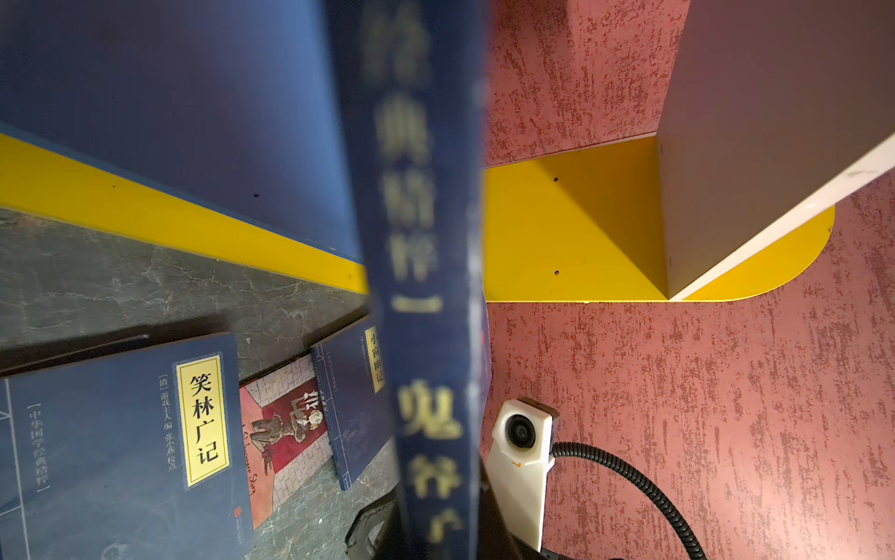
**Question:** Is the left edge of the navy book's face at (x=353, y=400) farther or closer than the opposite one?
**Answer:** closer

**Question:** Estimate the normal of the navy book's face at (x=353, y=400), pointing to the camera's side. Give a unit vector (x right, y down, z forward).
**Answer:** [0.90, -0.05, -0.44]

